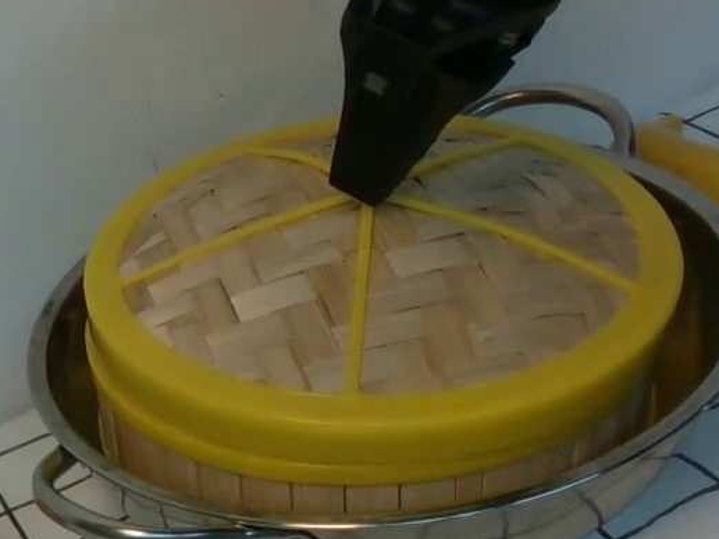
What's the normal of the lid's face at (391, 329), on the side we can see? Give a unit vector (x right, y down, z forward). (-0.03, -0.80, -0.61)
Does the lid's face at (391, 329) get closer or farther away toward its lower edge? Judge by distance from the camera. Closer
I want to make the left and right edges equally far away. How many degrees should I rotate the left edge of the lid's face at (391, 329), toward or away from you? Turn it 1 deg toward me
